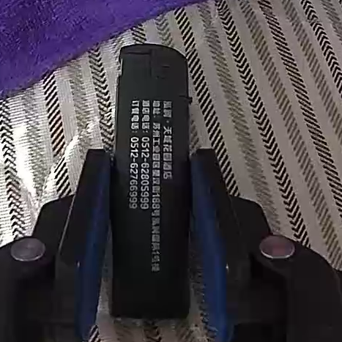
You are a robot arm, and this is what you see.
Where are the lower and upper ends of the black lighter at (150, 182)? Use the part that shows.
(146, 320) and (154, 43)
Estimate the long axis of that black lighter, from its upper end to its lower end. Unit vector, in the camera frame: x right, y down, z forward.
(-0.01, 0.97, -0.23)
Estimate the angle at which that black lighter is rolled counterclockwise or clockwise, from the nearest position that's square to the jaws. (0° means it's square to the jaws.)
2 deg clockwise
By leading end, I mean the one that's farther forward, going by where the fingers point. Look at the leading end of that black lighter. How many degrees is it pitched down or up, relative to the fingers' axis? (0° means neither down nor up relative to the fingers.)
46 deg up
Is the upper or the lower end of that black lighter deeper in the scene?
the upper end
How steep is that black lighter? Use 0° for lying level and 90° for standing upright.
2 deg
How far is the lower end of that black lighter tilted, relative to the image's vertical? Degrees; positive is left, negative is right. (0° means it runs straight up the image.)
2
